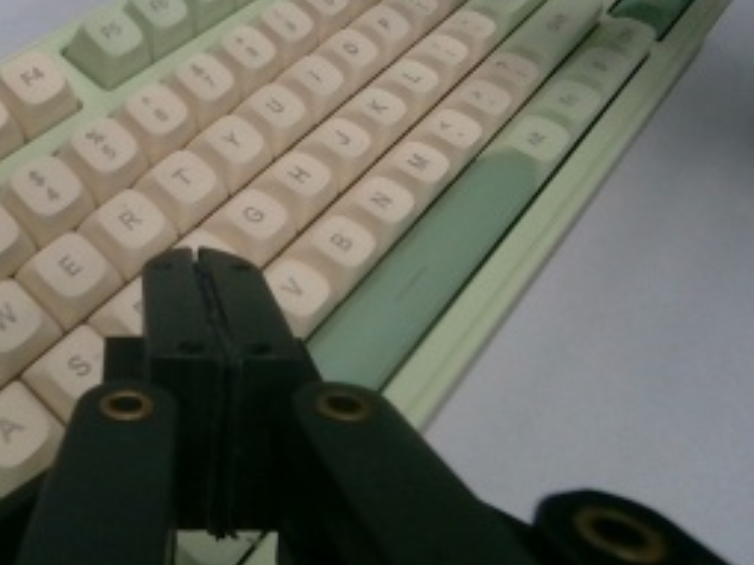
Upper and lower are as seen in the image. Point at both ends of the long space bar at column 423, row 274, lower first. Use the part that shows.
column 332, row 382 and column 523, row 155
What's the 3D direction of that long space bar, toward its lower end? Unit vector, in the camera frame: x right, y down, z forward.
[-0.49, 0.59, -0.64]
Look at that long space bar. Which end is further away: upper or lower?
Upper
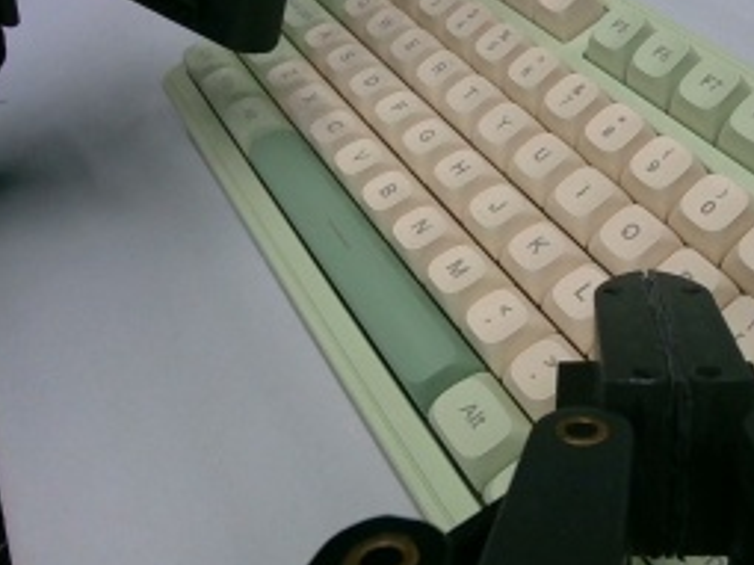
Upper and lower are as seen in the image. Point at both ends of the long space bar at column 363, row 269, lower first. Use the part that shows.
column 452, row 391 and column 264, row 135
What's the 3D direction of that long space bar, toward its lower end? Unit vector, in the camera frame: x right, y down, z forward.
[0.43, 0.61, -0.67]
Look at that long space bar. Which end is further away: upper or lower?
Upper
